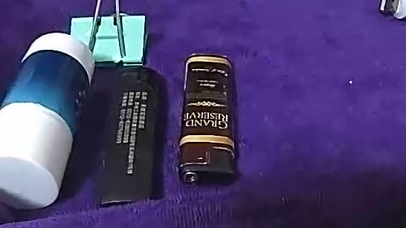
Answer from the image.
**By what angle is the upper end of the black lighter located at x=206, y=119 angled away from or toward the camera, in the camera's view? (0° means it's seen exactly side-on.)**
away by 46 degrees

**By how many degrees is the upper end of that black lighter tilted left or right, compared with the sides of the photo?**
right by 3 degrees

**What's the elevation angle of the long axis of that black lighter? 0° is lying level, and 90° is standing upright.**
1 degree

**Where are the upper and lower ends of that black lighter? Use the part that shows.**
x=210, y=54 and x=204, y=183

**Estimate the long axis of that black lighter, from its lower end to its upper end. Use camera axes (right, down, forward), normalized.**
(0.03, -0.70, 0.72)

